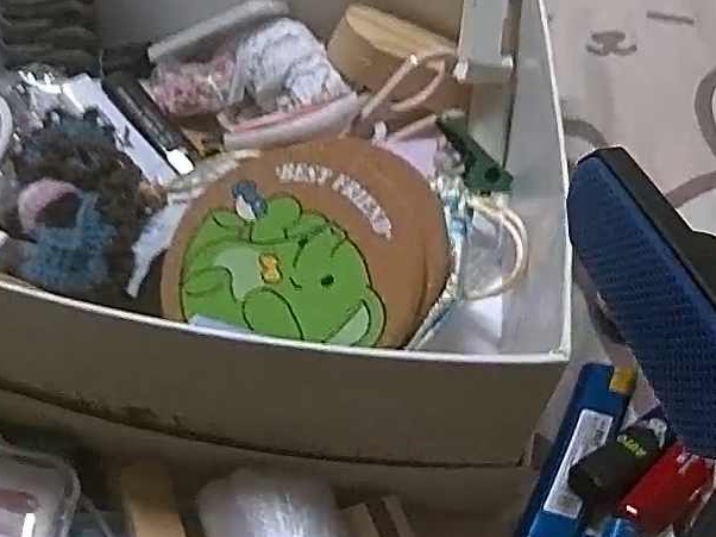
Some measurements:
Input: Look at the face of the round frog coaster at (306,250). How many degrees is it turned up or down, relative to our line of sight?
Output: up by 17 degrees
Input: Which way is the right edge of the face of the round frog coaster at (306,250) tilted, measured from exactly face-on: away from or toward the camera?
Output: toward
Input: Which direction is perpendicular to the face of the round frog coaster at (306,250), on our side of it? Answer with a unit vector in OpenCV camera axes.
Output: [-0.27, -0.24, -0.93]
